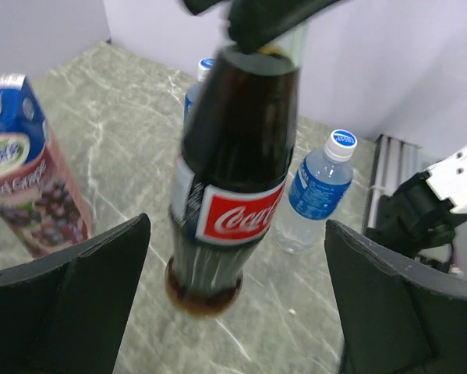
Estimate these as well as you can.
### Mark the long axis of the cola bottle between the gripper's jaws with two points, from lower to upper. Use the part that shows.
(194,315) and (273,15)

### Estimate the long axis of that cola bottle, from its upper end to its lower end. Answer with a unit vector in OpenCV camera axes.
(-0.21, 0.76, 0.62)

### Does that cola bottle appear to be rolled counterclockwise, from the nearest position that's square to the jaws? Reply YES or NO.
NO

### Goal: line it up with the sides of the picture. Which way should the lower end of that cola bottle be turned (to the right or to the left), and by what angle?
Turn it 15° right.

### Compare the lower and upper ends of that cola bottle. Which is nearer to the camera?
Upper.

